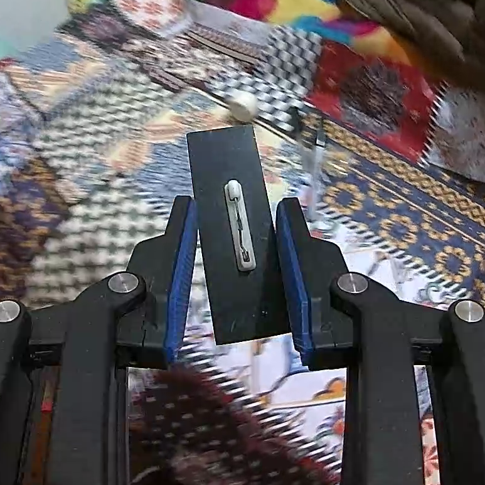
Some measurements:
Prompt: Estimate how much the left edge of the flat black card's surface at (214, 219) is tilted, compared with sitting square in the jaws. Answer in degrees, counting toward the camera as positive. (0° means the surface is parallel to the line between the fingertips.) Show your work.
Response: Normal (right, down, forward): (0.01, -0.23, -0.97)
Line between the fingertips: (1.00, 0.00, 0.03)
Result: -1

